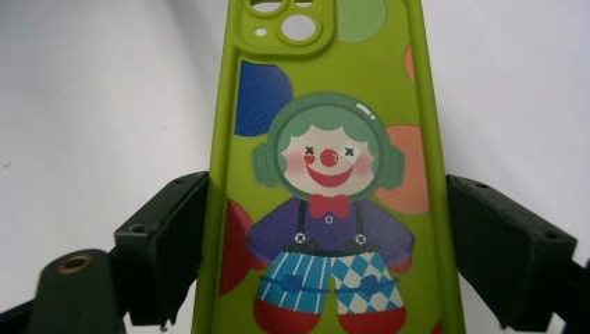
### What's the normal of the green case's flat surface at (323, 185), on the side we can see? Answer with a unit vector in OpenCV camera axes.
(-0.02, -0.29, -0.96)

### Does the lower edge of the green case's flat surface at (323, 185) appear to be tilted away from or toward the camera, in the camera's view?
Toward the camera

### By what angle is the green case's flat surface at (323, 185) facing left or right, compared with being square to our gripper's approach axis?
2 degrees left

